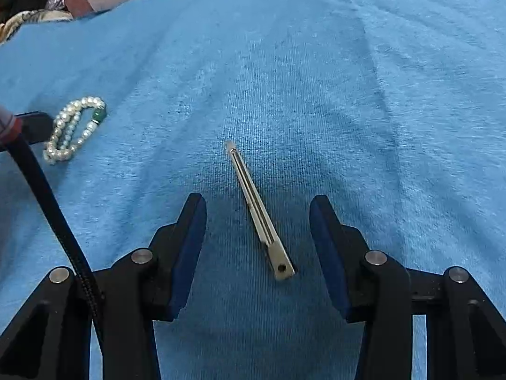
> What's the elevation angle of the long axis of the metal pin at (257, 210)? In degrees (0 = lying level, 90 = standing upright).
0 deg
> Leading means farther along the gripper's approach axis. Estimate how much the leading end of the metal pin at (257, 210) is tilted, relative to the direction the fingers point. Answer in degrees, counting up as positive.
32
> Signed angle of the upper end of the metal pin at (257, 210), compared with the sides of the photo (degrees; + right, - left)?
-23
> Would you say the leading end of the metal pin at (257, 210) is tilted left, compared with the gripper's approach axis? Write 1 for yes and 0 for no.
1
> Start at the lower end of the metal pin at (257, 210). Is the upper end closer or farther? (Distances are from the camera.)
farther
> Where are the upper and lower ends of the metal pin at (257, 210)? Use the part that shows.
(229, 140) and (287, 278)
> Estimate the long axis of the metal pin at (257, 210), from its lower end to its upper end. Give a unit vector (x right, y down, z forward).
(-0.34, -0.81, 0.48)
